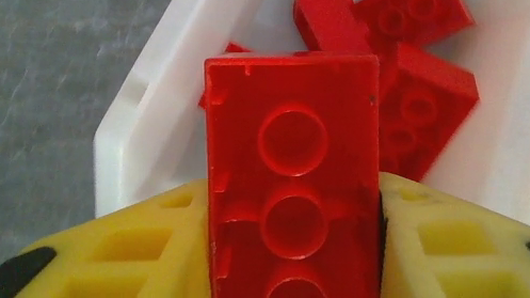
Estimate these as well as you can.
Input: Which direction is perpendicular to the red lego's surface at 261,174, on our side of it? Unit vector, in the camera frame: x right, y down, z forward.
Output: x=-0.02, y=0.23, z=-0.97
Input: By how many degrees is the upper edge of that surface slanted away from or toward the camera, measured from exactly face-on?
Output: 16° toward.
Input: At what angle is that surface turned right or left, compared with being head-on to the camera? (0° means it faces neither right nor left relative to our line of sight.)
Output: 1° left.
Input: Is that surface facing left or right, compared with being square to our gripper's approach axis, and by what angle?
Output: 5° right.
